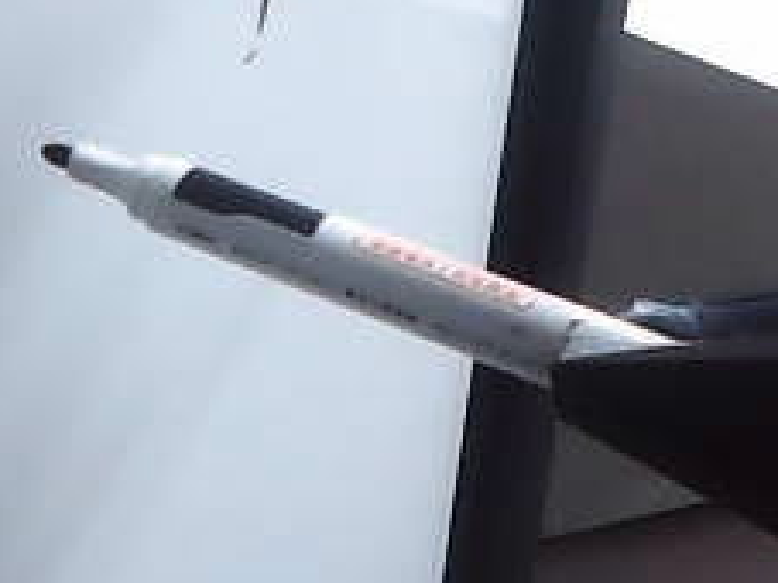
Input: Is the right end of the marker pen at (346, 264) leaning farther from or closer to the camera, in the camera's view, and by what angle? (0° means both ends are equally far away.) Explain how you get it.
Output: Ends: right (659, 380); left (42, 151)
Axis, left to right (right, down, forward): x=0.90, y=0.33, z=-0.28
Result: 19° closer
